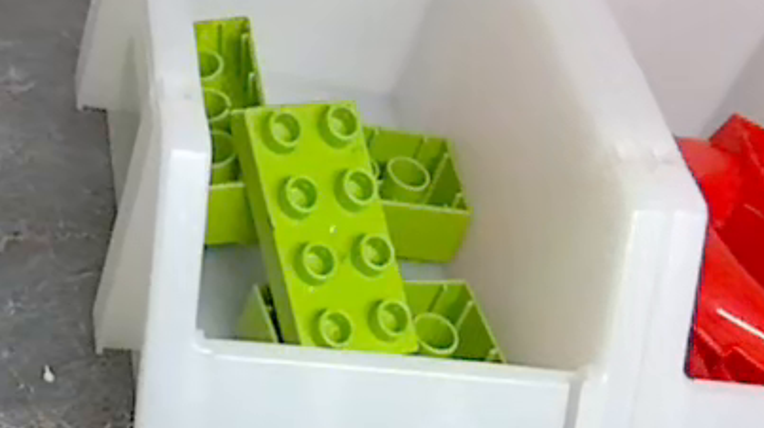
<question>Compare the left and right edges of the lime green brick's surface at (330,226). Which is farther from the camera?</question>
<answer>right</answer>
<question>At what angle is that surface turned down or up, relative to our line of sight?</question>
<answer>up by 26°</answer>
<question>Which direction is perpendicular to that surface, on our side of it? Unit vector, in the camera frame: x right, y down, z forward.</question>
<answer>[0.37, -0.42, -0.83]</answer>
